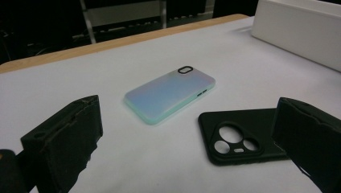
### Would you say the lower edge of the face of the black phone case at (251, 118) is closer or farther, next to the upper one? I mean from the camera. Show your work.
Normal (right, down, forward): (0.01, -0.76, -0.65)
Result: closer

